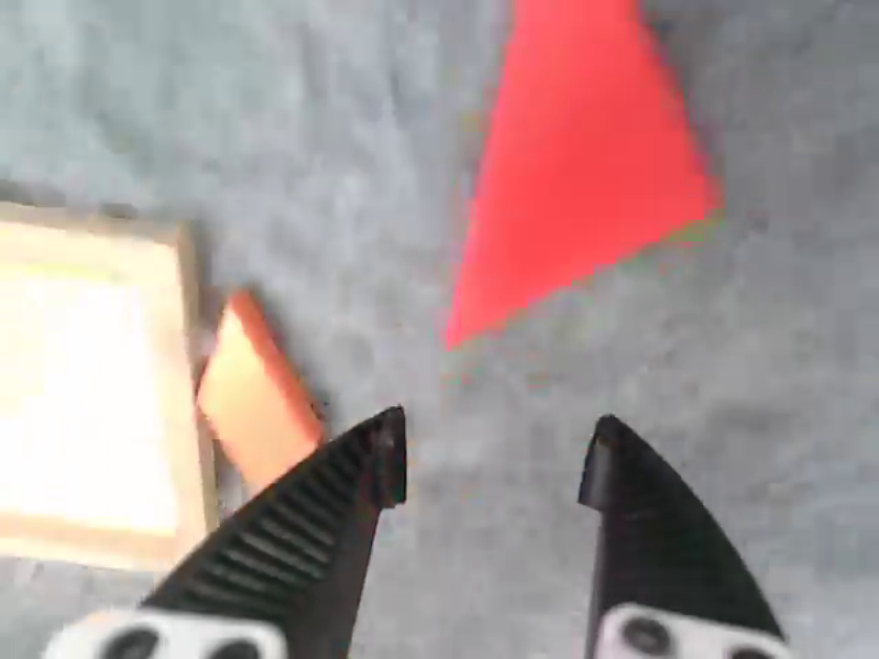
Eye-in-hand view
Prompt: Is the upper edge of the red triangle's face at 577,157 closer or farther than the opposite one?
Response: Closer

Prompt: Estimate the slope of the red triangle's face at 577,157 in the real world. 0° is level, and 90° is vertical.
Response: 1°

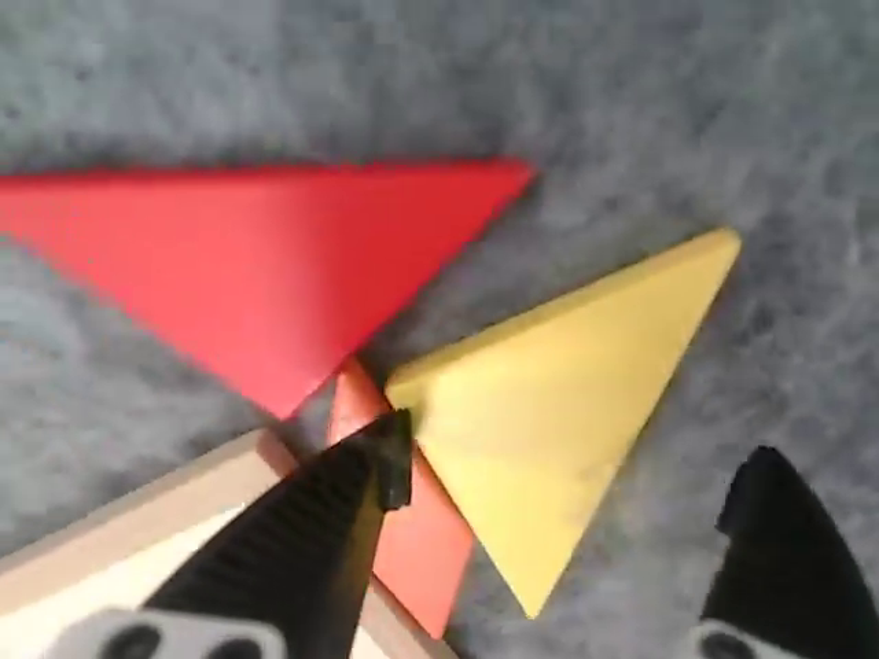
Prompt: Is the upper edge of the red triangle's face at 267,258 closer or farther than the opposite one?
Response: Closer

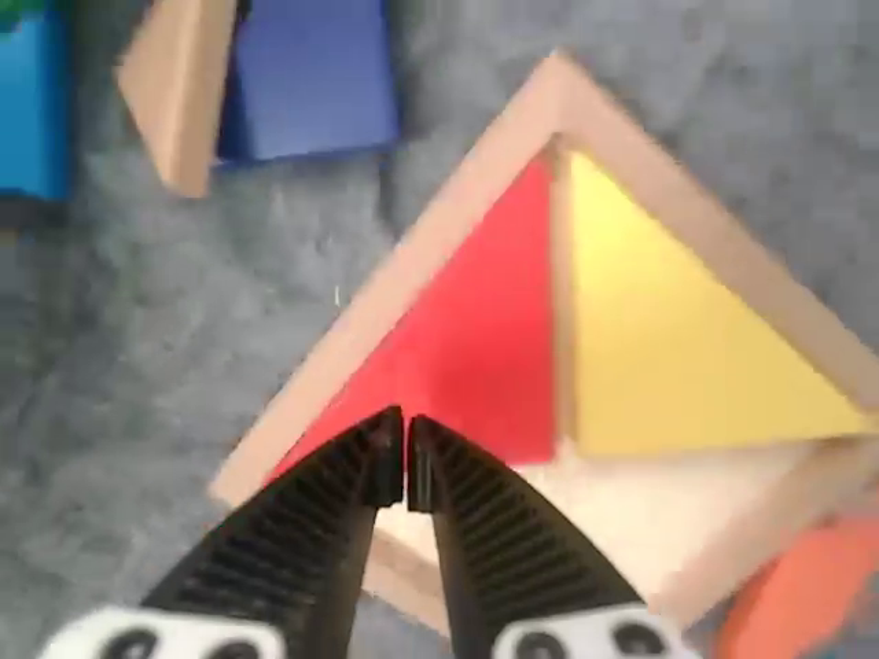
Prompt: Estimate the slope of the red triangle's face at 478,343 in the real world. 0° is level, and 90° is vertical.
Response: 3°

